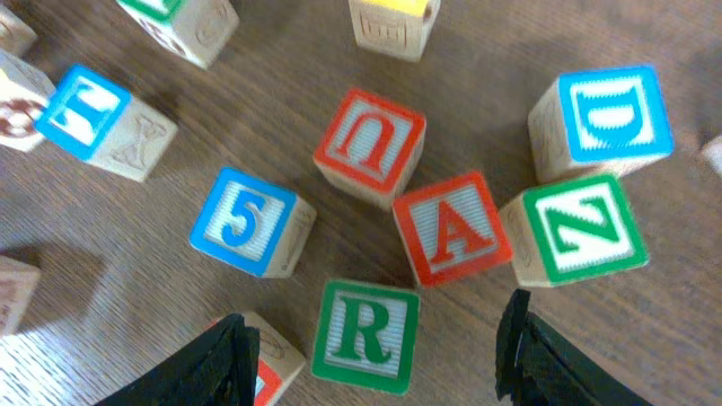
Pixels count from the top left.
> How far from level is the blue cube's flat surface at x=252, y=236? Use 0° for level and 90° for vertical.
0 deg
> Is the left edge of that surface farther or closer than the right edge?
farther
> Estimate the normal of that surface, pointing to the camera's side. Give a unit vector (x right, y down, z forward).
x=-0.11, y=-0.18, z=-0.98
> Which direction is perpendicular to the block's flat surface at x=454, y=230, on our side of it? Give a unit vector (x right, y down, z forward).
x=-0.10, y=-0.18, z=-0.98
